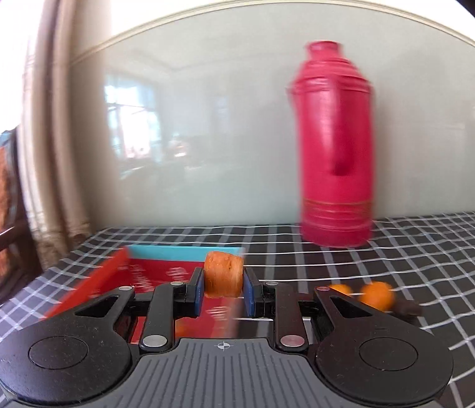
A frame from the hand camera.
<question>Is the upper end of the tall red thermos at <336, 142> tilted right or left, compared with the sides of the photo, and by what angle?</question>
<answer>Left by 3 deg</answer>
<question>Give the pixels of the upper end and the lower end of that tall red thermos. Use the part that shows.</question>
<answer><324, 40> and <333, 247></answer>
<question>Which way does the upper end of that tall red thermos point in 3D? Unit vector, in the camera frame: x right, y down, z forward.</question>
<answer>x=-0.10, y=-0.94, z=-0.31</answer>
